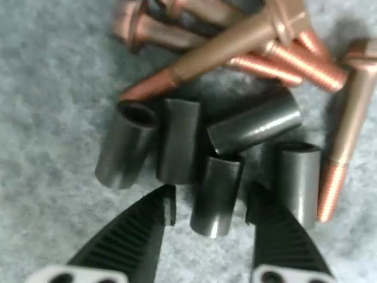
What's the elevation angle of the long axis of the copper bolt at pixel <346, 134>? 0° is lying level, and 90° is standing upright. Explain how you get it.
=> Ends: upper <372, 39>; lower <322, 221>
Axis, lower to upper (right, down, forward): x=0.09, y=-0.95, z=-0.31
Up: x=-0.08, y=0.22, z=-0.97
Result: 4°
